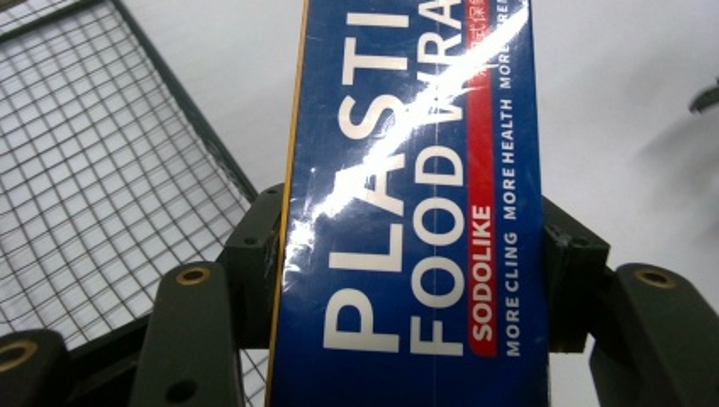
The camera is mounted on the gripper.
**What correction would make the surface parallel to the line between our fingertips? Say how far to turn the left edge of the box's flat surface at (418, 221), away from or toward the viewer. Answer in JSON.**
{"turn": "toward", "degrees": 1}

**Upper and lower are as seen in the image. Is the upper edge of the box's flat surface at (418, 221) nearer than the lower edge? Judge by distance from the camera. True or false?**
False

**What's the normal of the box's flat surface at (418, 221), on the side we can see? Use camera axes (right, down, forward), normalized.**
x=-0.01, y=-0.25, z=-0.97

